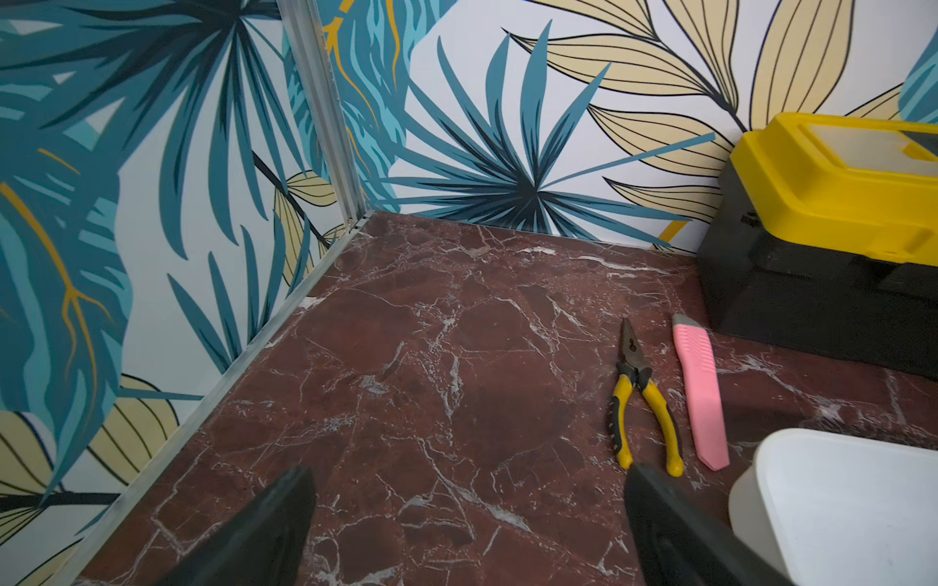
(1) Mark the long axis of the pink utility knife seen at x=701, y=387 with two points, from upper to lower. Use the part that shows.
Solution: x=688, y=312 and x=715, y=470
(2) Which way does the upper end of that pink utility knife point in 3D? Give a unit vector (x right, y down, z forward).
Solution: [0.29, -0.72, 0.63]
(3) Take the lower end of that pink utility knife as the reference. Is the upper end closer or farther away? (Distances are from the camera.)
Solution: Farther away.
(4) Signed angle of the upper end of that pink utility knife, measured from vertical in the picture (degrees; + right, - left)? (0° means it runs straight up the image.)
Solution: -10
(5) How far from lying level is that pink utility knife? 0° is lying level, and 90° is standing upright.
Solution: 4°.
